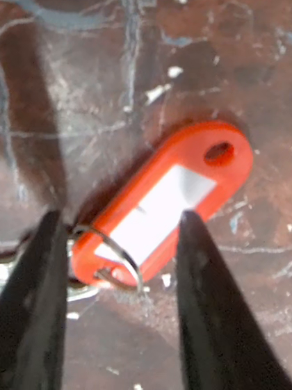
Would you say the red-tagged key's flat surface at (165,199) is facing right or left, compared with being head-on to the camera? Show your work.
Normal (right, down, forward): x=0.18, y=0.79, z=-0.58
Result: right
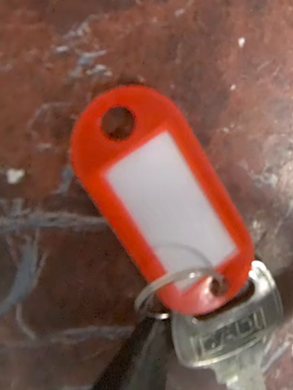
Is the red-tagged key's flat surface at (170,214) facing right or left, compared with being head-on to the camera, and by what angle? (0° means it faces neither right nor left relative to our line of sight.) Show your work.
Normal (right, down, forward): x=0.04, y=0.36, z=-0.93
Result: right by 6 degrees
